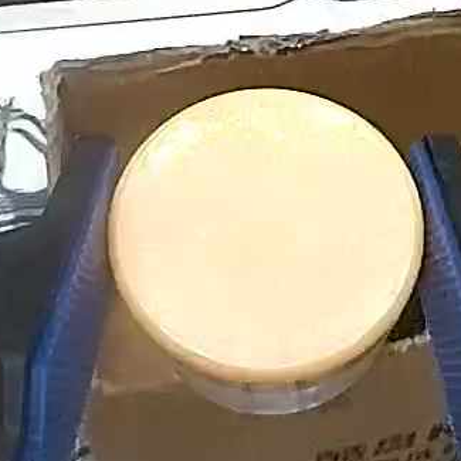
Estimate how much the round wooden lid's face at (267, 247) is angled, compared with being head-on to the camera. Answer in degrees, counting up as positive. 12
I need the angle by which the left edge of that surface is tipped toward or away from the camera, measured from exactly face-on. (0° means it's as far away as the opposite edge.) 2° away.
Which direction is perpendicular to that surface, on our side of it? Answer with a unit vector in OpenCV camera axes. (-0.08, -0.23, -0.97)
